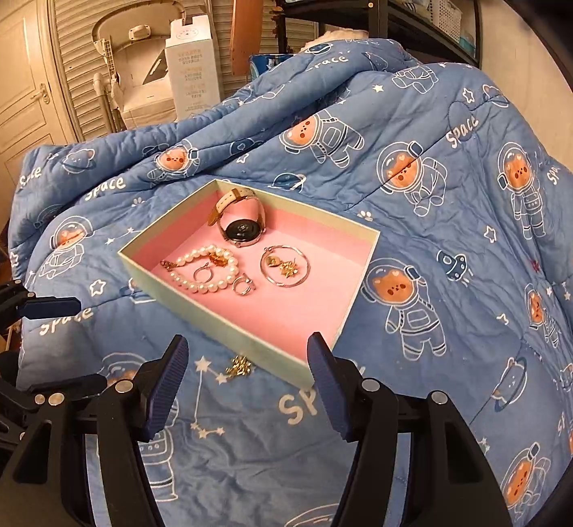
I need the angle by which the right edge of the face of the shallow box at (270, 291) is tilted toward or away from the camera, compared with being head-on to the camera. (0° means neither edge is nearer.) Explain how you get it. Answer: Normal (right, down, forward): (0.06, -0.66, -0.75)
Result: 1° away from the camera
